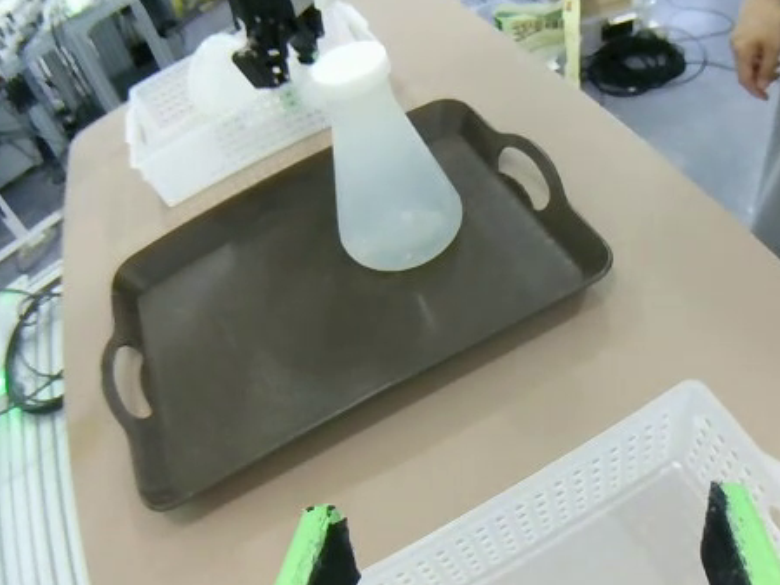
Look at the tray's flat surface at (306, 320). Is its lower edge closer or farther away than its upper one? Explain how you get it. Normal (right, down, forward): x=-0.27, y=-0.61, z=-0.74
Result: Closer.
